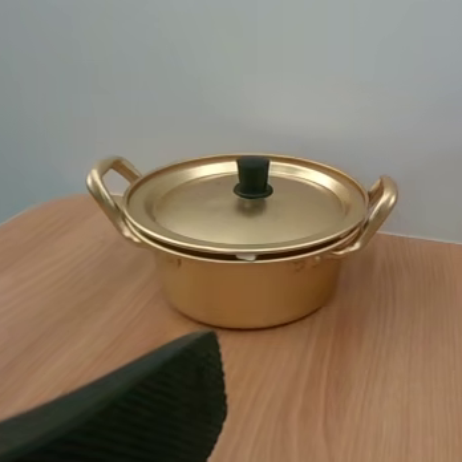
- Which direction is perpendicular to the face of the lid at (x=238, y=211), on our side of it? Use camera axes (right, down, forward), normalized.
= x=-0.05, y=-0.88, z=-0.48
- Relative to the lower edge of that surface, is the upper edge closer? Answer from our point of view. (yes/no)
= No
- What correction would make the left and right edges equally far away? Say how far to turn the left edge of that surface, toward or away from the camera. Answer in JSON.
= {"turn": "toward", "degrees": 5}
